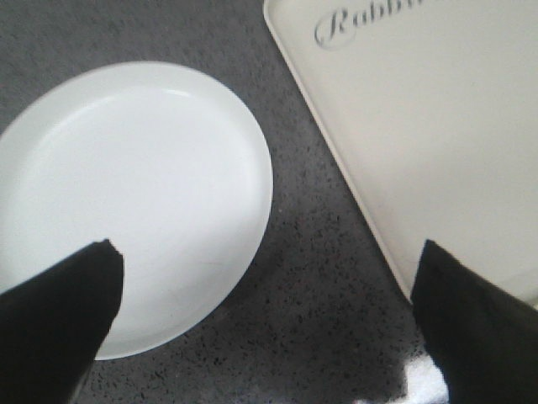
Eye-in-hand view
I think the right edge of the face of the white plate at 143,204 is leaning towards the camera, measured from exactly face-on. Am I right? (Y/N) Y
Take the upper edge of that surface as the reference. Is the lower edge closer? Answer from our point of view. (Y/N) Y
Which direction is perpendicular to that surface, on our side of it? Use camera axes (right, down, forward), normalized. x=-0.13, y=-0.32, z=-0.94
